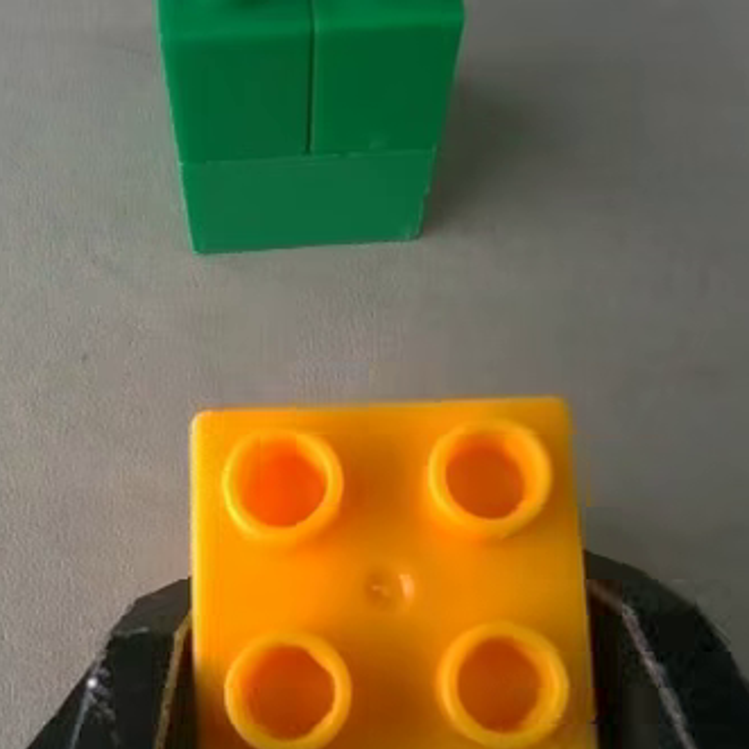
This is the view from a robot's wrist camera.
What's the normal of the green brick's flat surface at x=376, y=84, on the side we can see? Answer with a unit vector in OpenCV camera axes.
[0.09, 0.74, -0.66]
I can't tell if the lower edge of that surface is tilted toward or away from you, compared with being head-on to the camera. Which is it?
away from me
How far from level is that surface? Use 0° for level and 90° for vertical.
74 degrees
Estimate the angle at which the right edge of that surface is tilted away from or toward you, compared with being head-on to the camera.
away from me by 7 degrees
